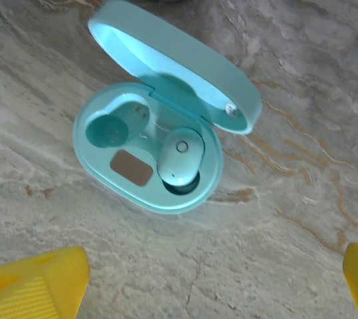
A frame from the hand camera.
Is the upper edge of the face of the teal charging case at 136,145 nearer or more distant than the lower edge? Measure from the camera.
More distant
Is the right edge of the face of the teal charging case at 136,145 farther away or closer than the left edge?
Closer
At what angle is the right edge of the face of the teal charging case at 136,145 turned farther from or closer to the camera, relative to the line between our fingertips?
2 degrees farther
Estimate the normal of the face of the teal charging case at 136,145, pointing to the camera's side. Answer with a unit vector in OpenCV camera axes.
x=-0.11, y=-0.13, z=-0.99
